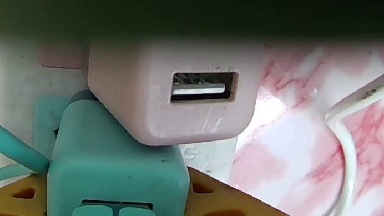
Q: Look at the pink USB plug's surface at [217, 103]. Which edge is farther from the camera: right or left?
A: The right edge
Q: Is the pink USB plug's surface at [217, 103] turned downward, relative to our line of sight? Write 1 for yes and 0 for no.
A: 1
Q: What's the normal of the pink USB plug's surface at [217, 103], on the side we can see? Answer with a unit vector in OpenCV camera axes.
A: x=0.26, y=0.35, z=-0.90
